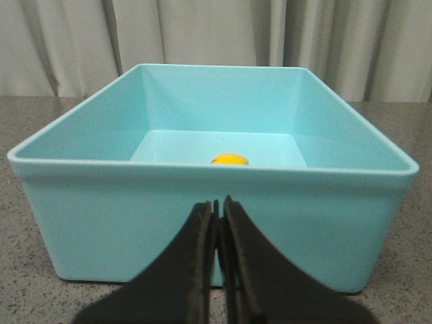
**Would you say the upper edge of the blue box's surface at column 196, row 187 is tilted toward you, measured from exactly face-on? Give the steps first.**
Normal (right, down, forward): x=-0.04, y=0.52, z=-0.85
Result: Yep

